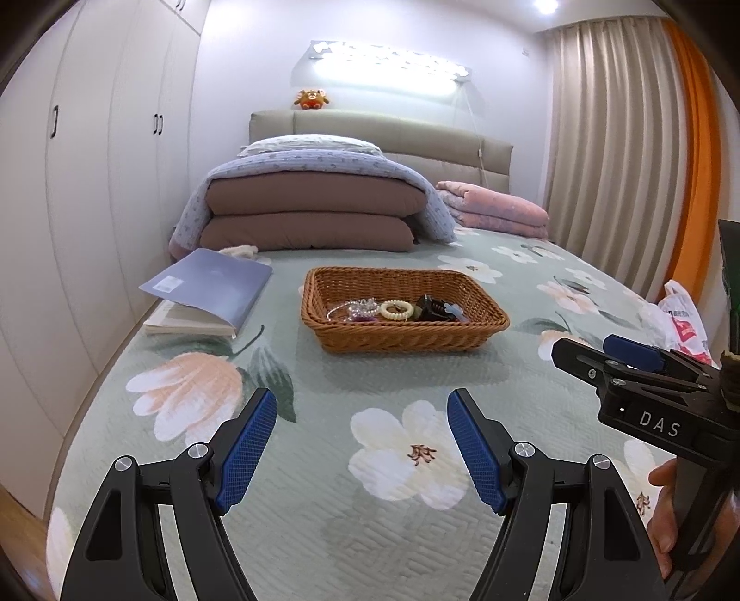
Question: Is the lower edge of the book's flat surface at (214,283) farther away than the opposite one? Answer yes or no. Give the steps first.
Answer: Normal (right, down, forward): (0.39, -0.85, -0.34)
Result: No.

